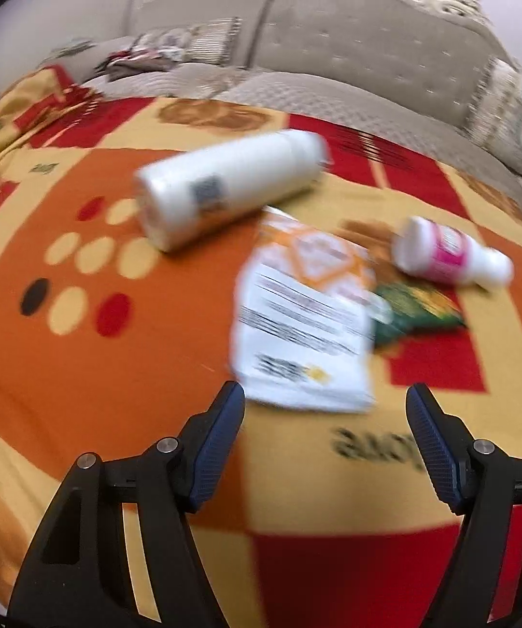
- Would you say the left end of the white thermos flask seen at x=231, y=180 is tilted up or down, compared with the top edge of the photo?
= Down.
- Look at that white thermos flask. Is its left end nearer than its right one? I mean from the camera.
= Yes.
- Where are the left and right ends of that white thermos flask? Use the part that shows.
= x=140, y=223 and x=327, y=148
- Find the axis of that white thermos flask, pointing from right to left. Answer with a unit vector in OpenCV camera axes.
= [-0.72, 0.56, -0.41]
